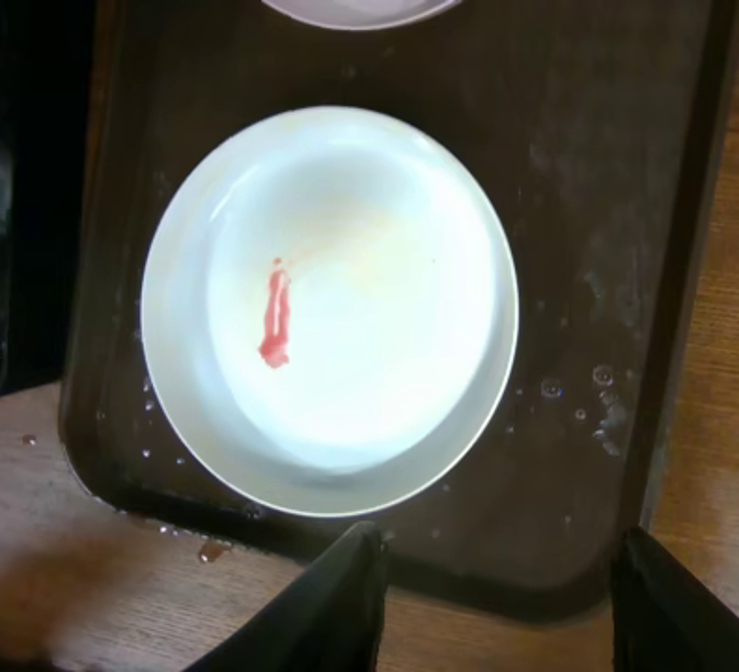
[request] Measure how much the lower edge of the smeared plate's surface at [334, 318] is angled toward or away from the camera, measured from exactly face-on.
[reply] 2° toward.
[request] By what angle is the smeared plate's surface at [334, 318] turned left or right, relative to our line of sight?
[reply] 26° left.
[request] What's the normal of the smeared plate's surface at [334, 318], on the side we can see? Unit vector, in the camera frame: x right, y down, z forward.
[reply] x=-0.40, y=0.00, z=-0.92
